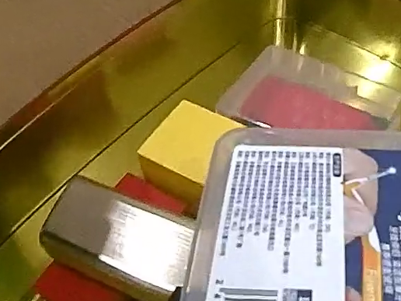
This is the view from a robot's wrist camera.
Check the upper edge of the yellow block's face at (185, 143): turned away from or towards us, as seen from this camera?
Away
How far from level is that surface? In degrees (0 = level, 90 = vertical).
6°
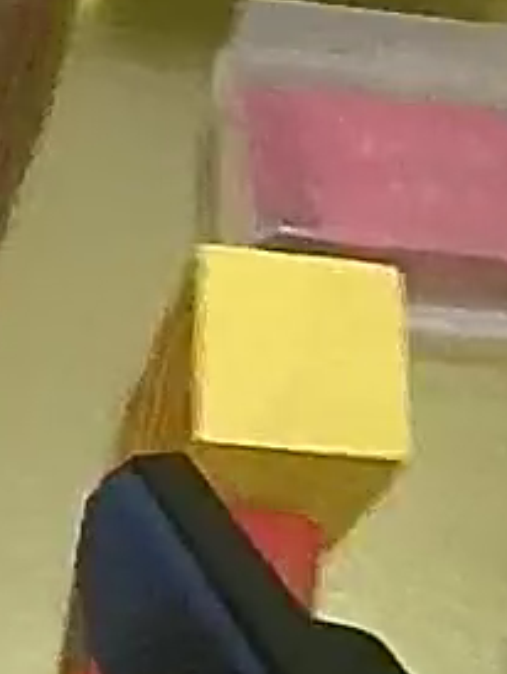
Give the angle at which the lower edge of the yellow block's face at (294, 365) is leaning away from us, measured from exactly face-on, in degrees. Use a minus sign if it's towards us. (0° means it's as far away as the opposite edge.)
-28
